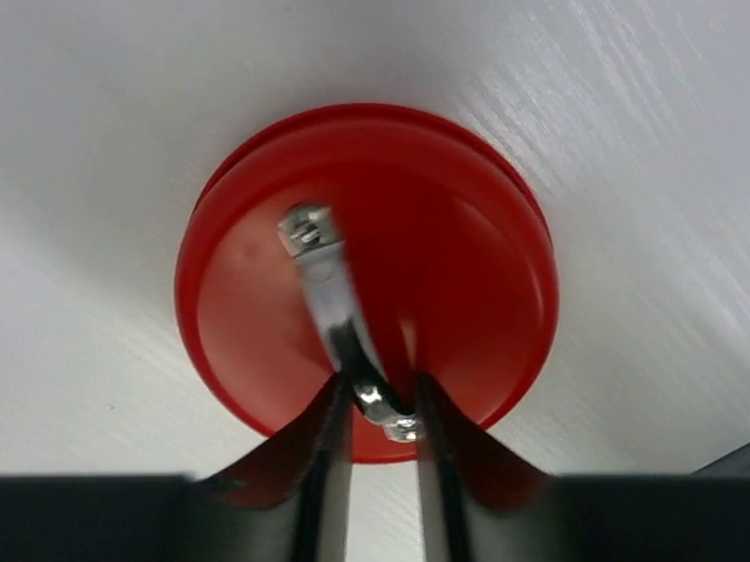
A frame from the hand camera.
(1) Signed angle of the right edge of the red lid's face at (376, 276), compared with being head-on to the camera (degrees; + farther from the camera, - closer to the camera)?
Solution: -4
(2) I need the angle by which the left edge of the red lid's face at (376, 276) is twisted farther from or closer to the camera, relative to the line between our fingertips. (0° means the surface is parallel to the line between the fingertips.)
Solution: Farther by 2 degrees
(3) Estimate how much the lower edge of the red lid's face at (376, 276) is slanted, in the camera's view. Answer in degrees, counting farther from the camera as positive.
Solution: 26
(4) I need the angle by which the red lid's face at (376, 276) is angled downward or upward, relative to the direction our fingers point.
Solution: Up by 20 degrees
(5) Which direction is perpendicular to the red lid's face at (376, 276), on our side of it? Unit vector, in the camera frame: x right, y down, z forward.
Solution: [-0.06, 0.44, -0.90]
